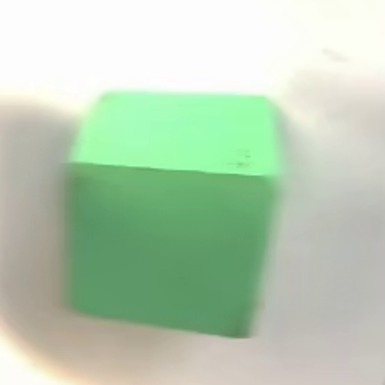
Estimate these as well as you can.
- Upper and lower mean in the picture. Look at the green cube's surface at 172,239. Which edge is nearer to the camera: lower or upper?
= The upper edge
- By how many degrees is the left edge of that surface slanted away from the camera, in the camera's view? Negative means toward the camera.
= 4
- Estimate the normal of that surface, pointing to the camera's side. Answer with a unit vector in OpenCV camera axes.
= x=-0.04, y=0.43, z=-0.90
